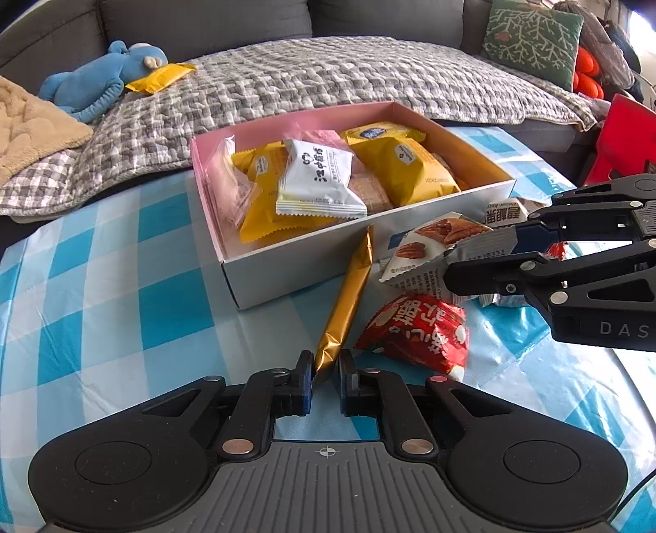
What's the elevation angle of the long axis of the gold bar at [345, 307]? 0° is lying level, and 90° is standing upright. 1 deg
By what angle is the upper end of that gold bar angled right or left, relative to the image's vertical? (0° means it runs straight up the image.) 20 deg right
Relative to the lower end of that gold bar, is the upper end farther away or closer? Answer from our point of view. farther away
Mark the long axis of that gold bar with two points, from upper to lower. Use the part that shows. [374, 226] and [315, 387]
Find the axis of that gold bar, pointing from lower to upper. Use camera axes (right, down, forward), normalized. (0.32, -0.72, 0.61)
